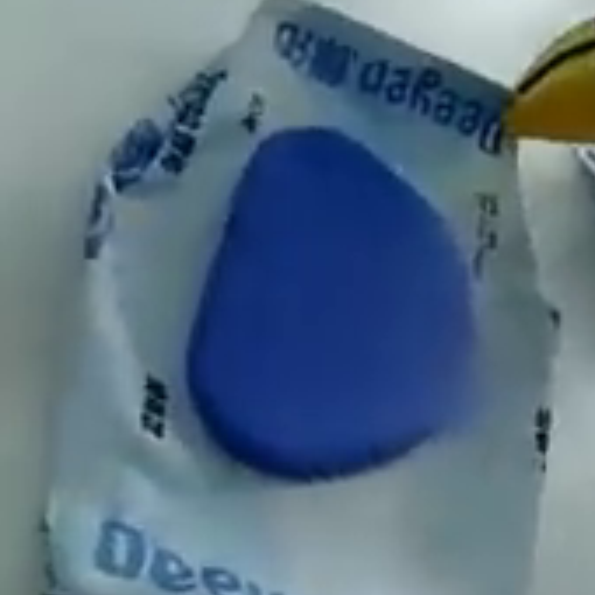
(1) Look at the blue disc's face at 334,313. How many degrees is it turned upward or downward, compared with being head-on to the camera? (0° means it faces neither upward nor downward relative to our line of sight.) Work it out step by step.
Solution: Normal (right, down, forward): (0.37, -0.55, -0.75)
Result: up by 35°
